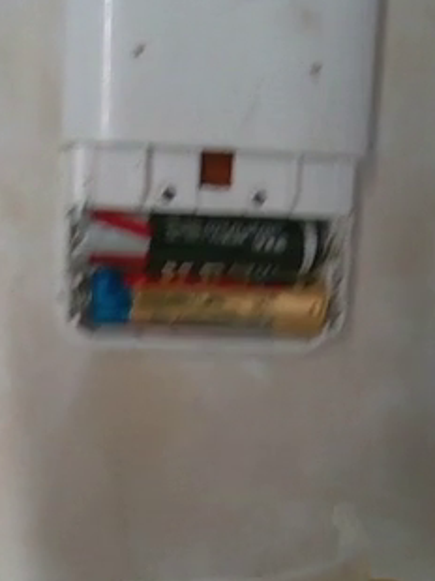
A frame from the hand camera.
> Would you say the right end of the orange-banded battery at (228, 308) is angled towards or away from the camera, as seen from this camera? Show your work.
Ends: right (328, 313); left (131, 302)
Axis, left to right (right, down, forward): [0.97, 0.06, 0.24]
Result: Away from the camera
